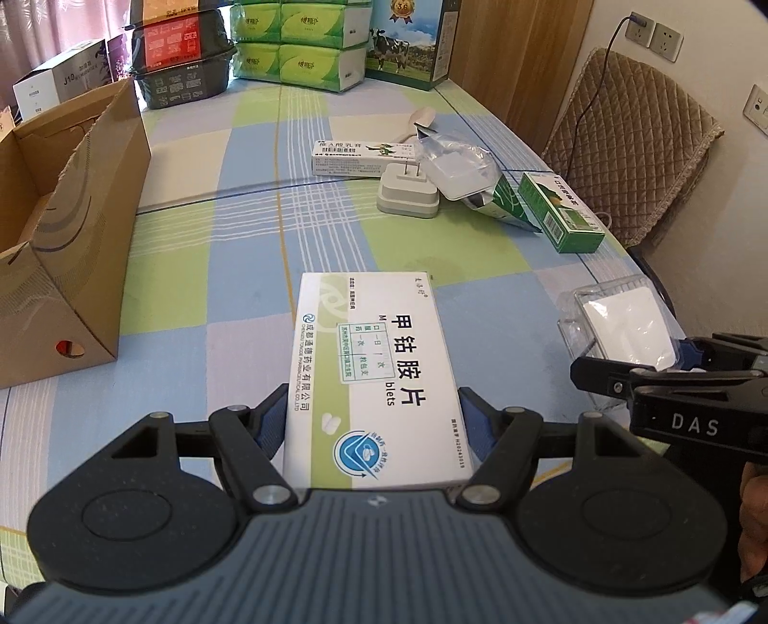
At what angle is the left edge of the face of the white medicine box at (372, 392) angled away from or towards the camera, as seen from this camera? 3 deg towards.
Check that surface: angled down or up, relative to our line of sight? Up.
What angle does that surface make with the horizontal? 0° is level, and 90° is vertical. 9 deg.
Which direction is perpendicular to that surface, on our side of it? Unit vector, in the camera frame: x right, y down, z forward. [0.06, -0.70, -0.72]
